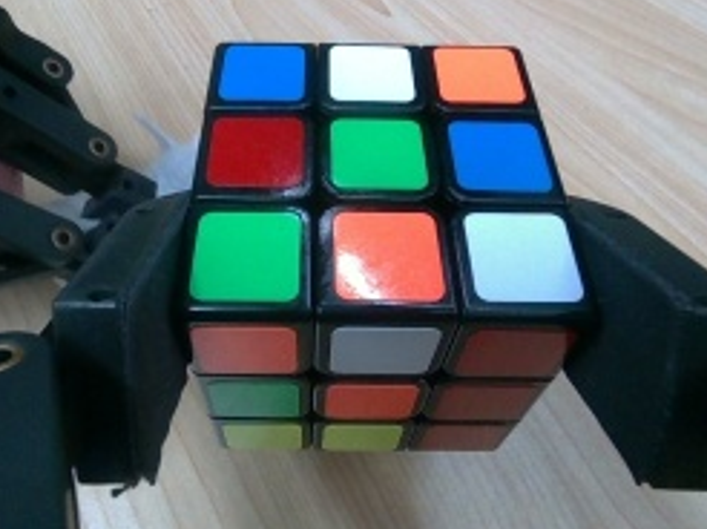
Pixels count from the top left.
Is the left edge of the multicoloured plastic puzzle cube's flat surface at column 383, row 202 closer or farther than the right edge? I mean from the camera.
Closer.

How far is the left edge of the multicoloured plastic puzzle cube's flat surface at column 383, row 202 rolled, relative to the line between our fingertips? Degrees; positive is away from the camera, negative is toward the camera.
-1

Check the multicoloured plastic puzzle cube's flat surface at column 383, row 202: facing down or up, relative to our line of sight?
Up.

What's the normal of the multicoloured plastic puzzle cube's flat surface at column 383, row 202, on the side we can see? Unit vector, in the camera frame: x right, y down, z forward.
x=0.08, y=-0.50, z=-0.86

